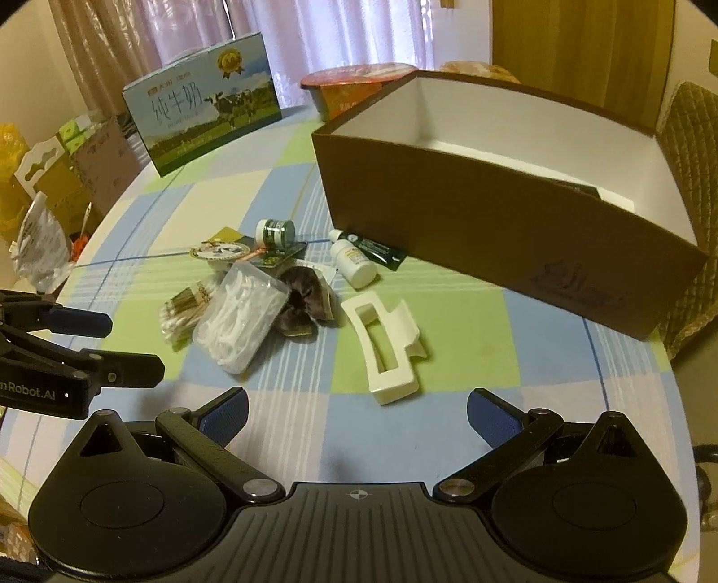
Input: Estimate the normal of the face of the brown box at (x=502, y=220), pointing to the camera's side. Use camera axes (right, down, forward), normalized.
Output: x=-0.50, y=0.72, z=-0.48
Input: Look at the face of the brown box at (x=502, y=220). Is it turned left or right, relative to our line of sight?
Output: Left.
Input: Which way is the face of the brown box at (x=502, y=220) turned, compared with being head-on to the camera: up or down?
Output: Down.
